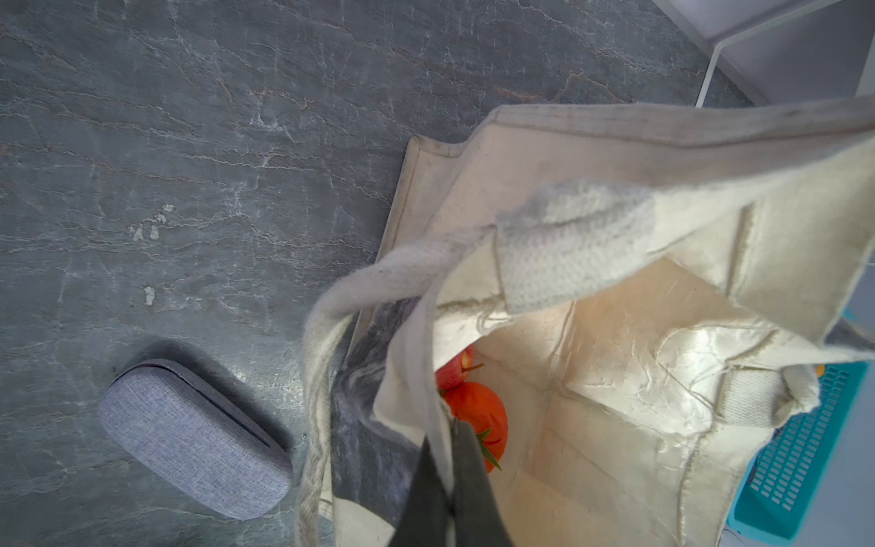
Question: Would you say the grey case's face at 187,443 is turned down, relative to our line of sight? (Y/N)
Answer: Y

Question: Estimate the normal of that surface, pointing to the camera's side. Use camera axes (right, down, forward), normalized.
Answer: [0.17, 0.27, -0.95]

